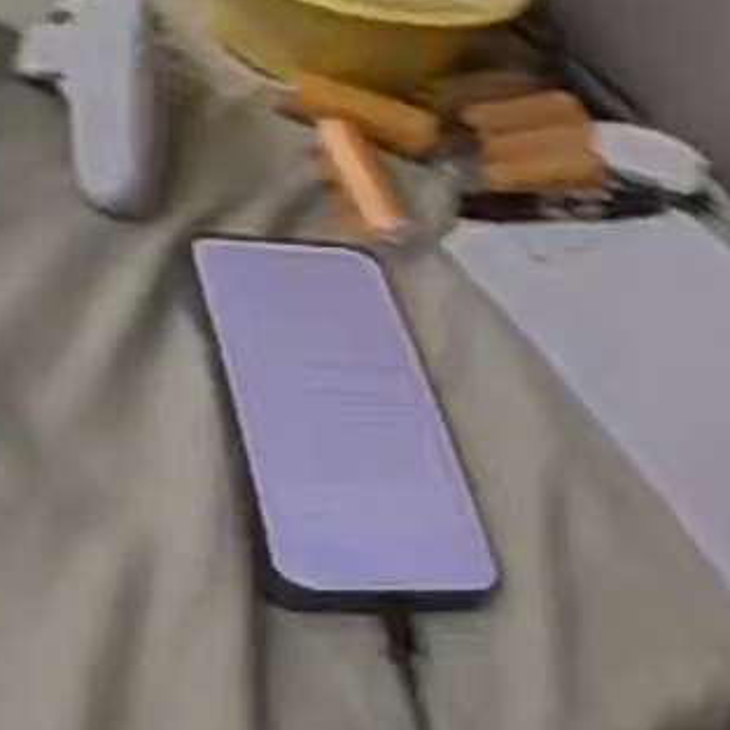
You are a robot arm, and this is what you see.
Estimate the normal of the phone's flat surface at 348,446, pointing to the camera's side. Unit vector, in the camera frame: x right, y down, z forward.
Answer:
(0.31, -0.74, -0.60)
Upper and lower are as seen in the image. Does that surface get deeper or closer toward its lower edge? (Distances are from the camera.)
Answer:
Closer.
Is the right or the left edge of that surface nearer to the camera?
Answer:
The left edge.
